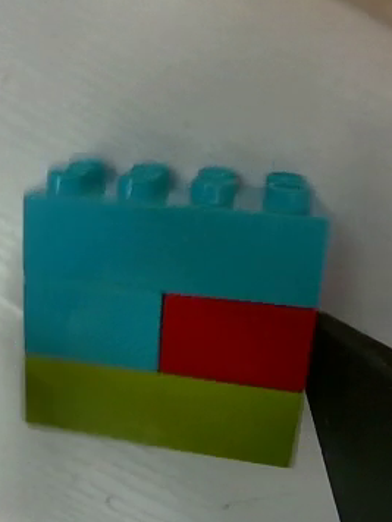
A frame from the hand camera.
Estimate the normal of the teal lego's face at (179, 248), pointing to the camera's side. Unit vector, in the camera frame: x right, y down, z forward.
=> (-0.10, 0.26, -0.96)
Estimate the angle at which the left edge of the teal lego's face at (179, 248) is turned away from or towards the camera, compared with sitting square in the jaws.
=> 11 deg away from the camera.
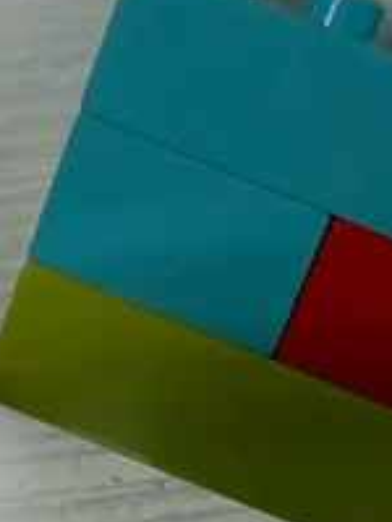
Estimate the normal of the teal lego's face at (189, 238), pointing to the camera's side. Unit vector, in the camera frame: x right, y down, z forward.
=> (-0.17, 0.24, -0.96)
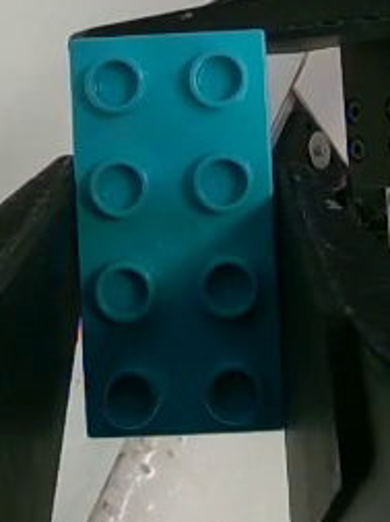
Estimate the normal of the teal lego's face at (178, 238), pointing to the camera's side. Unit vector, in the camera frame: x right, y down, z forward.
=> (0.04, 0.12, -0.99)
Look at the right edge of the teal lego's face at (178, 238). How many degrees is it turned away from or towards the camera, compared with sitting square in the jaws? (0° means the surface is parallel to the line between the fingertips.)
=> 3 deg away from the camera.
